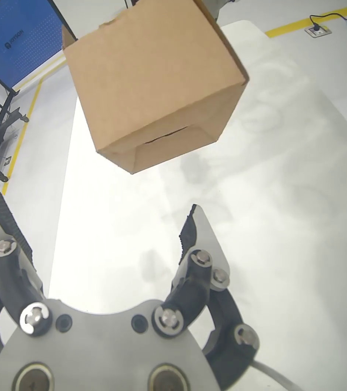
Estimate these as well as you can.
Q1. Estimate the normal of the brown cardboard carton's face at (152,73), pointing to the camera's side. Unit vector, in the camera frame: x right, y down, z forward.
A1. x=-0.03, y=-0.02, z=-1.00

